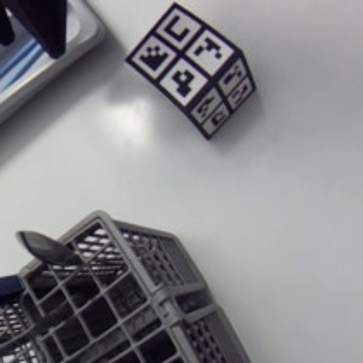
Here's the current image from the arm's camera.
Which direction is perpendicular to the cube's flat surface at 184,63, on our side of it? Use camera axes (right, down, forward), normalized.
[-0.29, -0.17, -0.94]
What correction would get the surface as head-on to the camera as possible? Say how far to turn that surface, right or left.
Turn it right by 19°
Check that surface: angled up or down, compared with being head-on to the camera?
Up
